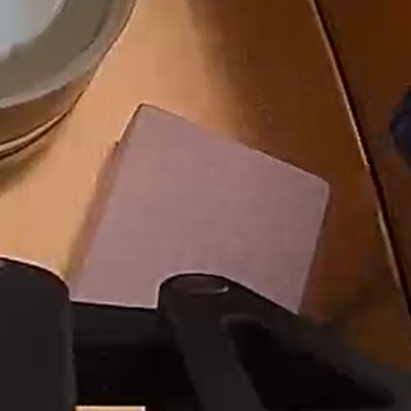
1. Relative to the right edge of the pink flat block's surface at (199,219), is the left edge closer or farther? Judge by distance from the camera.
Closer
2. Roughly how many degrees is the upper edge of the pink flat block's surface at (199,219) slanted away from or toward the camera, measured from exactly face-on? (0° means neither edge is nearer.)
Away by 17 degrees
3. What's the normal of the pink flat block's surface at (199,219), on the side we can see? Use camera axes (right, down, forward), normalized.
[0.35, -0.29, -0.89]
